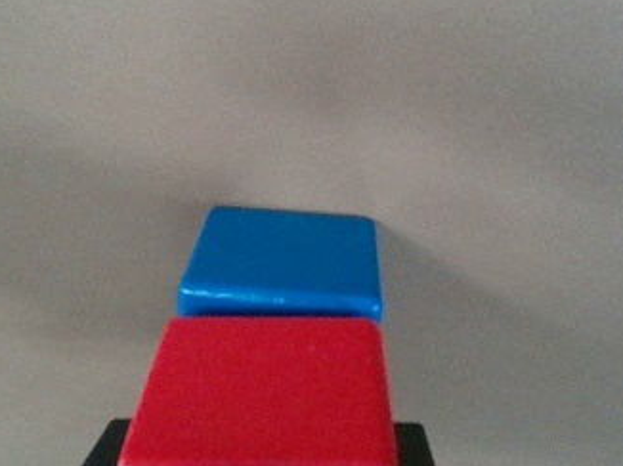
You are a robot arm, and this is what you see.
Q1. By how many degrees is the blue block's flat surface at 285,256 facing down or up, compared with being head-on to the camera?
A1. Up by 60 degrees

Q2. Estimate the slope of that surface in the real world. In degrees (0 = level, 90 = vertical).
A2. 88 degrees

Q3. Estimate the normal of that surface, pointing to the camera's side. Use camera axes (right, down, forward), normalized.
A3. (0.06, -0.88, -0.47)

